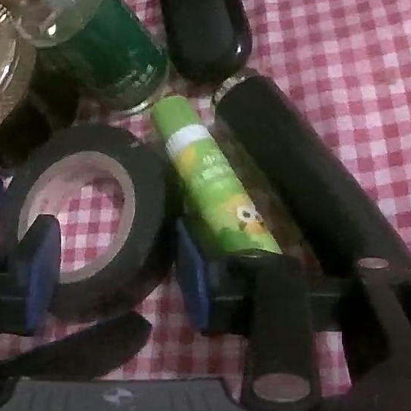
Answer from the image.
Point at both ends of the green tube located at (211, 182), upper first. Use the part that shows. (160, 100) and (261, 264)
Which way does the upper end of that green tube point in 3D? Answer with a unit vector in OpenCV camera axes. (-0.46, -0.77, 0.44)
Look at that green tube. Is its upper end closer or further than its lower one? further
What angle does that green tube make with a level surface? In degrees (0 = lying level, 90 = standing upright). 2 degrees
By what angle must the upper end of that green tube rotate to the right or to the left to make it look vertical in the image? turn it to the right by 32 degrees
